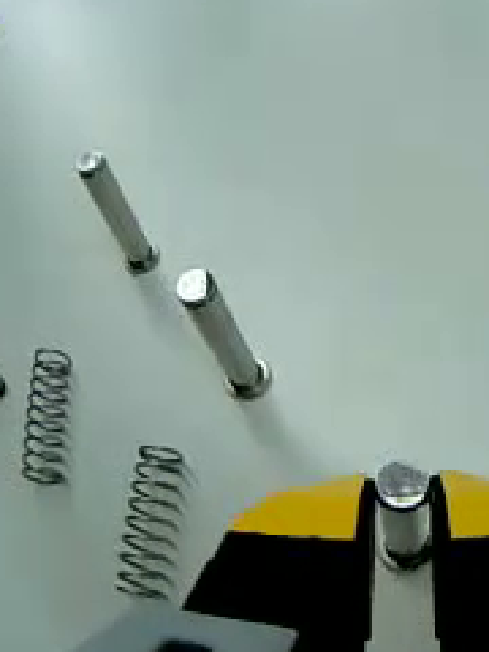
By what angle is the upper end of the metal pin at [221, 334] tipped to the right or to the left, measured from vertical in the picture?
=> To the left by 29 deg
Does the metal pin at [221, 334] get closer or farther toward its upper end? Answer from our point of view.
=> Closer
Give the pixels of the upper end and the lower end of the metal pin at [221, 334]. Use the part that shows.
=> [187, 271] and [258, 396]
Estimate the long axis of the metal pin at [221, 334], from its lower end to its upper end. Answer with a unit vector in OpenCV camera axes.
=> (-0.27, -0.54, -0.80)
